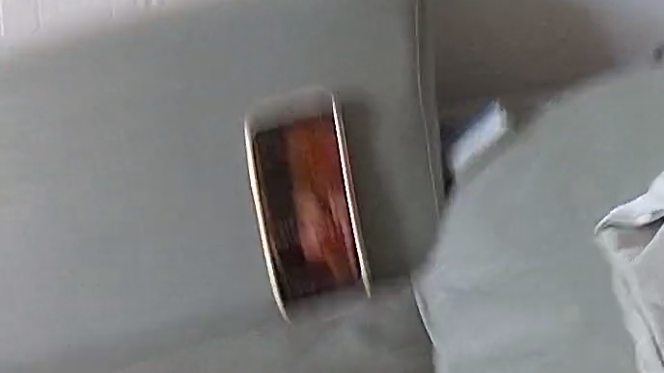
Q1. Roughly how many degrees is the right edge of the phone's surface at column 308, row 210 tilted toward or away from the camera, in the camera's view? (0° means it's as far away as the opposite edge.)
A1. 7 deg toward

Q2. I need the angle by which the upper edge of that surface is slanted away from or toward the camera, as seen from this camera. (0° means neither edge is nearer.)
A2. 2 deg toward

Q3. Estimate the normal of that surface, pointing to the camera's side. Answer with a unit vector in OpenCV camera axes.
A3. (-0.09, 0.00, -1.00)

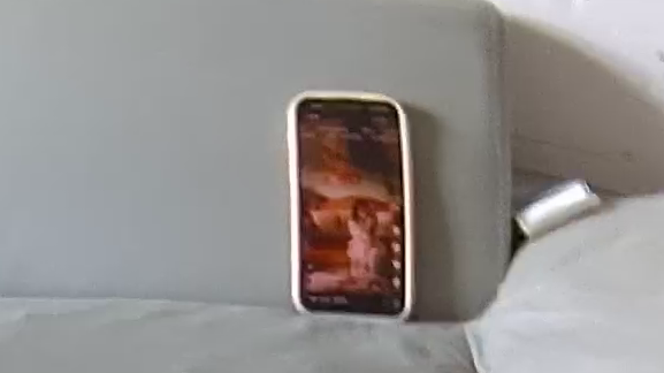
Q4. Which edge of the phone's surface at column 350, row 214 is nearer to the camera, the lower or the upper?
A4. lower

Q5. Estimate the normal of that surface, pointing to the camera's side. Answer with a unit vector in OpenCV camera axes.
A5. (-0.01, -0.18, -0.98)

